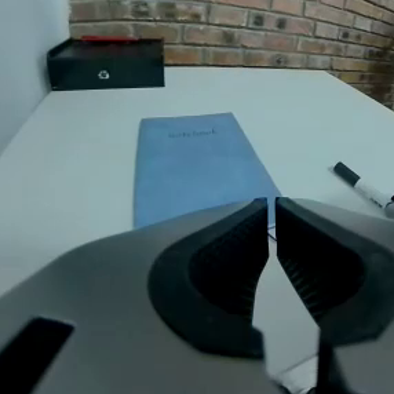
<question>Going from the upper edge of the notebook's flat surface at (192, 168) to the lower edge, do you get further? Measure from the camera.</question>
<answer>no</answer>
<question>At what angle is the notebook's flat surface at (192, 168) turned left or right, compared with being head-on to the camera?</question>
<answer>left by 2 degrees</answer>
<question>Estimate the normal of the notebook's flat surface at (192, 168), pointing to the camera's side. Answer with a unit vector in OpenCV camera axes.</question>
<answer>x=-0.03, y=-0.57, z=-0.82</answer>
